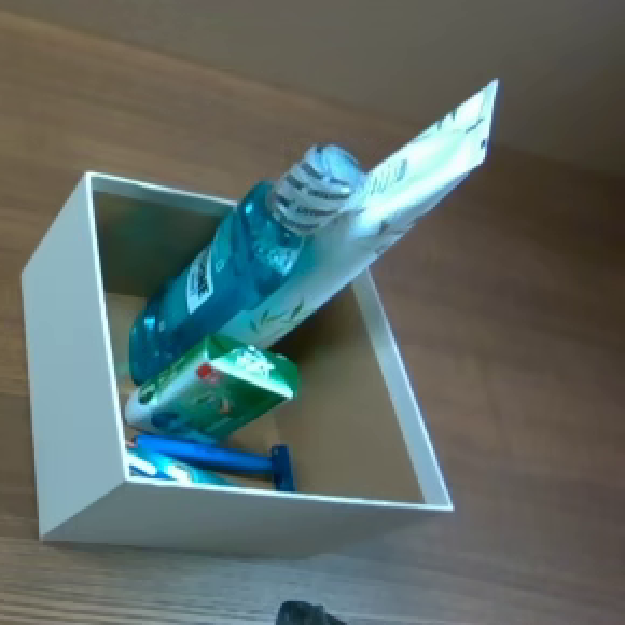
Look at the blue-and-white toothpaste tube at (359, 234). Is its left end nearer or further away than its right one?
Further away
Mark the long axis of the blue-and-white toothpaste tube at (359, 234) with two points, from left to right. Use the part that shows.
(242, 351) and (507, 88)
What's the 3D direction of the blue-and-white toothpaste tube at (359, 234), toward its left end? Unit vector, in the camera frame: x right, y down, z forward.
[-0.66, 0.71, 0.26]
